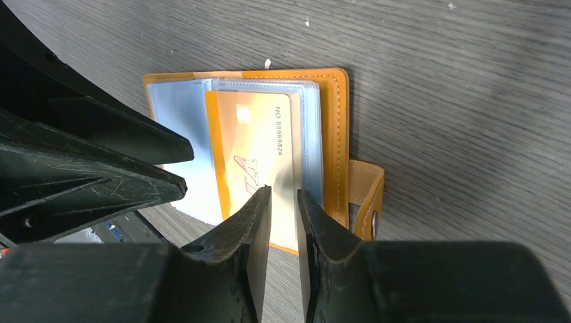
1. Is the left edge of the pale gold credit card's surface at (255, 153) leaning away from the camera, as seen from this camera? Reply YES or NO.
YES
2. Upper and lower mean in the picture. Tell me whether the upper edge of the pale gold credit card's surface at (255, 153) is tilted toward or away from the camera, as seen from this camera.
toward the camera
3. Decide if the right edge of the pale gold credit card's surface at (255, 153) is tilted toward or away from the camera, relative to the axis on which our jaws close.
toward the camera
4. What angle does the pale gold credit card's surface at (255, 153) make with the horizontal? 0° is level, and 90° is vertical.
3 deg
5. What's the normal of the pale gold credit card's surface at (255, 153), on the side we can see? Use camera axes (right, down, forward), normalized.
(-0.55, 0.32, -0.77)
